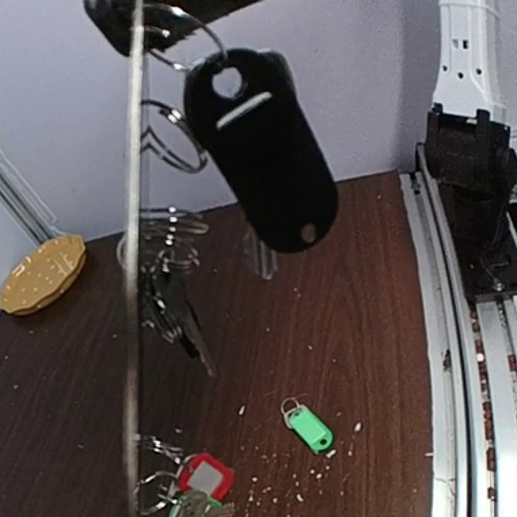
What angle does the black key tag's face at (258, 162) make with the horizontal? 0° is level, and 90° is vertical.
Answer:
81°
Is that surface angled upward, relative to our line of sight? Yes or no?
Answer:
no
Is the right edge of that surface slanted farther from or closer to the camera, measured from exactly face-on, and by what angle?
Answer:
farther from the camera by 6°
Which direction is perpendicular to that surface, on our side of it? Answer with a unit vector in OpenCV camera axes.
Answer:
x=0.08, y=0.47, z=-0.88
